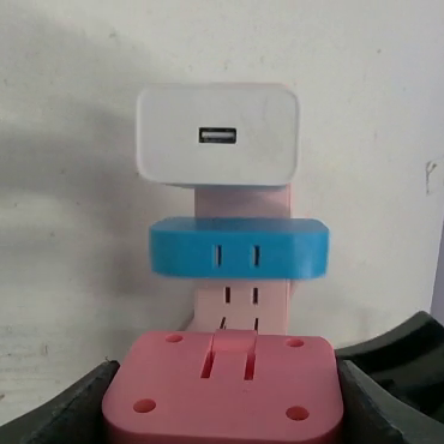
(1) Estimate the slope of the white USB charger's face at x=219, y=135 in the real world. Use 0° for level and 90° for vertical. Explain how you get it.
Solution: Normal (right, down, forward): [-0.05, 0.01, -1.00]
Up: [0.74, 0.02, -0.68]
Result: 51 degrees
